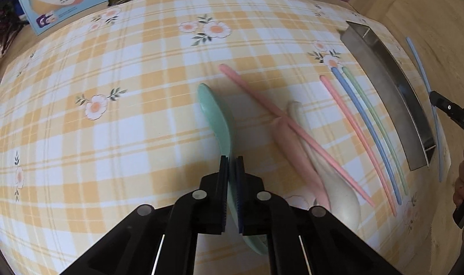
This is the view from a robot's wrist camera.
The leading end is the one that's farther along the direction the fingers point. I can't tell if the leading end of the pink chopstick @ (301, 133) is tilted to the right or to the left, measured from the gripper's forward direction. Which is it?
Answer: left
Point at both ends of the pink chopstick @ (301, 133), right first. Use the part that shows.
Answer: (375, 205) and (219, 65)
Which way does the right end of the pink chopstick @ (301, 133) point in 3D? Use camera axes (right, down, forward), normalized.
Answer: (0.73, 0.67, -0.12)
